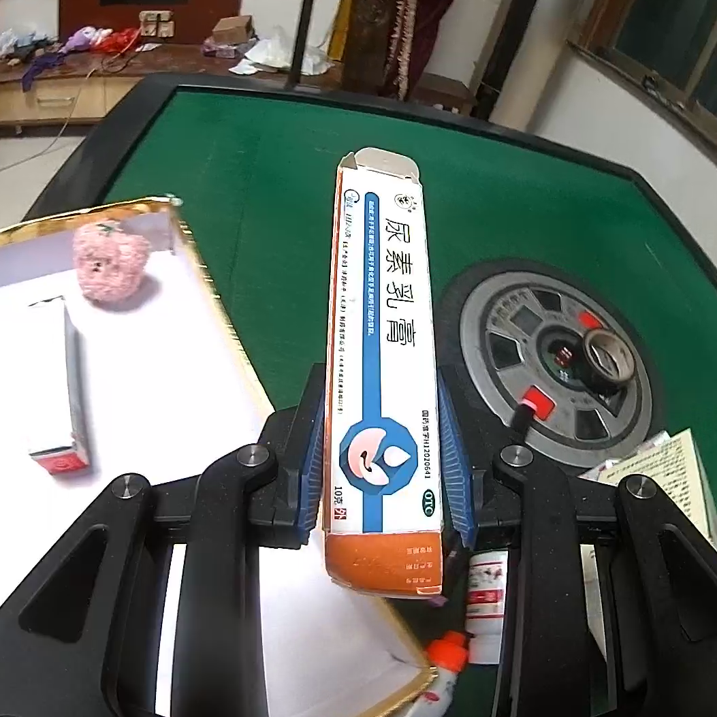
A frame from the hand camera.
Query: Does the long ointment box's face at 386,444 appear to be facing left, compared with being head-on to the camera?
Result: No
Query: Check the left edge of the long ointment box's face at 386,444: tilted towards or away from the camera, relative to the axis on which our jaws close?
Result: Towards the camera
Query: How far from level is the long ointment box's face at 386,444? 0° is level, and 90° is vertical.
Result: 14 degrees
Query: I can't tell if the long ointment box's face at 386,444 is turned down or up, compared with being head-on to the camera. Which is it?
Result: Up
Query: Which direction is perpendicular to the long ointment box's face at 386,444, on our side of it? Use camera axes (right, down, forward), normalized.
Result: (0.13, -0.34, -0.93)
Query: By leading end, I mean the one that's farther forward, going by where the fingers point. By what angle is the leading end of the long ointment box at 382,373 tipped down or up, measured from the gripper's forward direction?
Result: Up by 45 degrees
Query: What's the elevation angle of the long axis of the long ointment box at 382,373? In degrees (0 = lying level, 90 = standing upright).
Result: 15 degrees
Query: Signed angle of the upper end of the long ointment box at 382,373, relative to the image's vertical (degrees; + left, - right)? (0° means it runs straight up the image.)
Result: 0
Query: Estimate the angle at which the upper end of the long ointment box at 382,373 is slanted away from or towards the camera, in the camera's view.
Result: Away from the camera by 23 degrees
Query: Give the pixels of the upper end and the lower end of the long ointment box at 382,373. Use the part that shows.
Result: 381,147 and 384,596
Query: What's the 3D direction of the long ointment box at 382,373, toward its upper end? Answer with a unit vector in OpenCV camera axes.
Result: (0.02, -0.95, 0.32)
